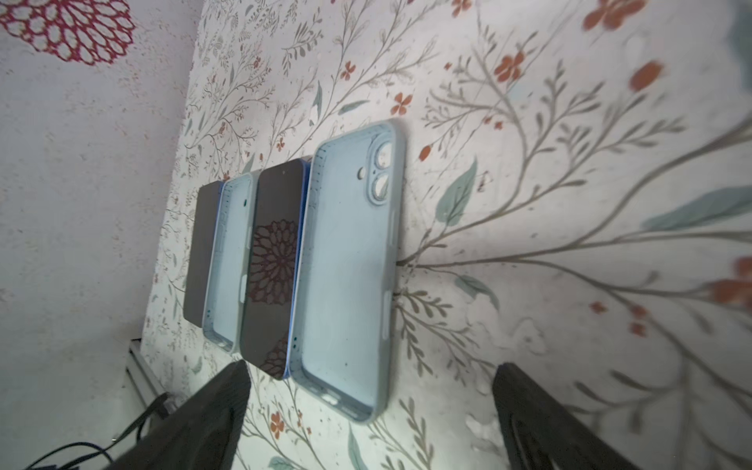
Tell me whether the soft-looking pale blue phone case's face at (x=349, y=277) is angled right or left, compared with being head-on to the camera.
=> Left.
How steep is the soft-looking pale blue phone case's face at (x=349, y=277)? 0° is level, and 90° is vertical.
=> 2°.
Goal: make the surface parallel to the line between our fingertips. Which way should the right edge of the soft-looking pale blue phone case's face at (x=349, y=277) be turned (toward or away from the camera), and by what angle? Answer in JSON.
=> {"turn": "away", "degrees": 41}
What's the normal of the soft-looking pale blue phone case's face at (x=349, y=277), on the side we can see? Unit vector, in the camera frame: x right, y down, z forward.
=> (-0.64, -0.13, -0.76)
